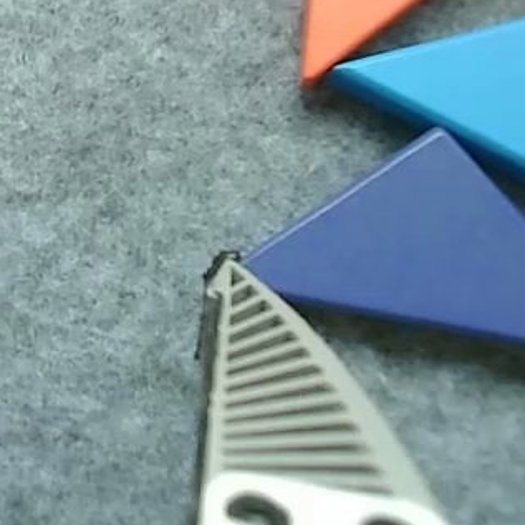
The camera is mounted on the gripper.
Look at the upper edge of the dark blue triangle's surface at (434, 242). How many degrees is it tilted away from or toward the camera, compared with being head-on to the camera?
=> away by 5°
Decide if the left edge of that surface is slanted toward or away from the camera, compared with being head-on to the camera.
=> toward
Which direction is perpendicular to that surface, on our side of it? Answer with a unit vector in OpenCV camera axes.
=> (0.13, -0.06, -0.99)
